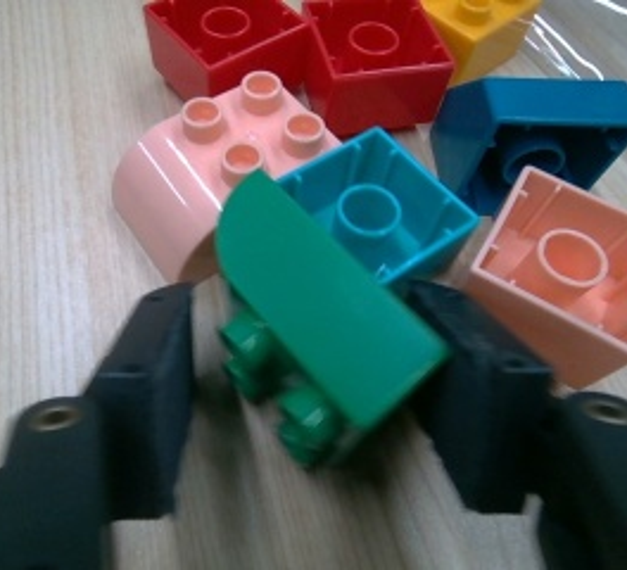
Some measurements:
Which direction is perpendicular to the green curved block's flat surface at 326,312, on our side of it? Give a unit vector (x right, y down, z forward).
[0.07, -0.47, -0.88]
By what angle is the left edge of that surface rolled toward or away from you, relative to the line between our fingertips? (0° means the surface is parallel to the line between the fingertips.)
2° away from me.
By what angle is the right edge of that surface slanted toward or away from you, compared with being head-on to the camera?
6° away from me.
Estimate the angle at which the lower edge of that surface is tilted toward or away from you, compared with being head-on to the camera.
25° toward me.
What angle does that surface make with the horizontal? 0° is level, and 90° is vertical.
2°.
